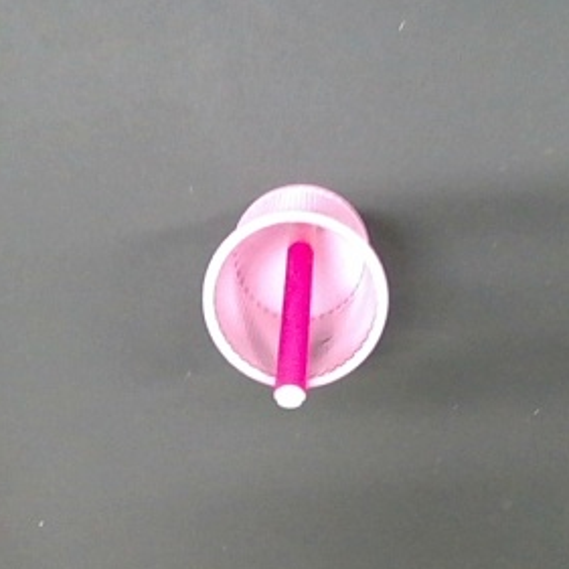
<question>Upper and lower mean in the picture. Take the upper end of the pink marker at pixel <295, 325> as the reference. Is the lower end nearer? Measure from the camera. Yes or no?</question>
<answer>yes</answer>
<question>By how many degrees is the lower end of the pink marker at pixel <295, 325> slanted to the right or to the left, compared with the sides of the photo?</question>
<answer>left by 4 degrees</answer>
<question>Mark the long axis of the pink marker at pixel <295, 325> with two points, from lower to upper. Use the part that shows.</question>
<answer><289, 408> and <300, 241></answer>
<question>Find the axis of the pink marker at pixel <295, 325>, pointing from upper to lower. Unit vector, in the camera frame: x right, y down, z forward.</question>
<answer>(-0.06, 0.77, -0.63)</answer>
